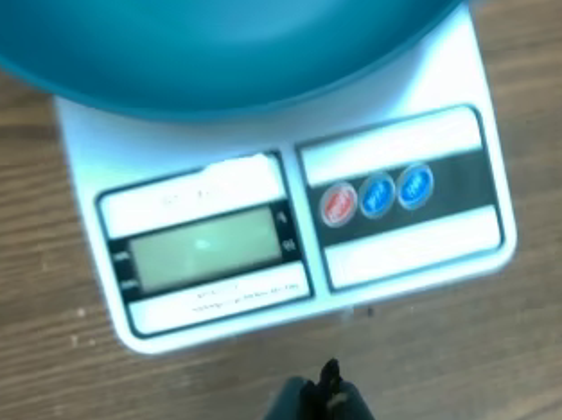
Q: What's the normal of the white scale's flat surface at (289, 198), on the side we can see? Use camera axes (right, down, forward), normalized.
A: (-0.01, 0.09, -1.00)
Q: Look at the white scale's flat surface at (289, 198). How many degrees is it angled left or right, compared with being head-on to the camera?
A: 0 degrees.
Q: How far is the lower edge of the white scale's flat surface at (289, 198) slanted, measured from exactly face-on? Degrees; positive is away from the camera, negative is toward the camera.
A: 4
